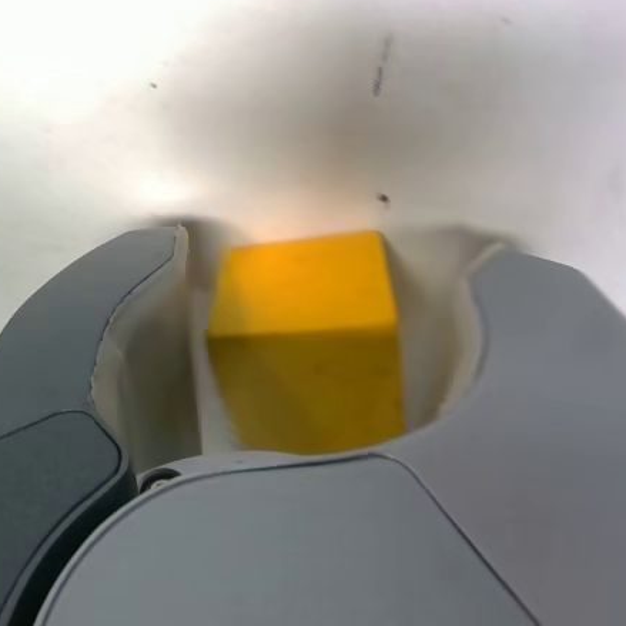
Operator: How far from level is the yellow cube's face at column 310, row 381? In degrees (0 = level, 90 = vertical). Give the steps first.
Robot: Normal (right, down, forward): (0.01, 0.46, -0.89)
Up: (0.00, 0.60, -0.80)
Result: 10 degrees
